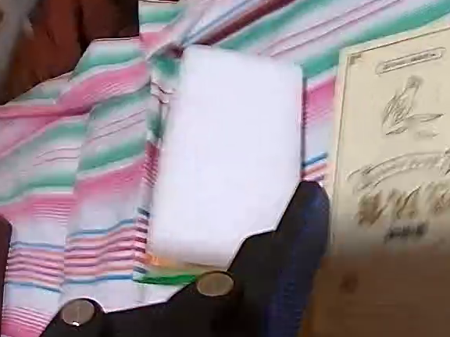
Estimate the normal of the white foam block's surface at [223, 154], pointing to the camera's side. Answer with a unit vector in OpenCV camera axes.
(-0.03, -0.43, -0.90)
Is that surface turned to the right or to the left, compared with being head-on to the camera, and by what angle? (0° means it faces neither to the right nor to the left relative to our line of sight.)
Left by 2°
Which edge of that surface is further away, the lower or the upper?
Upper
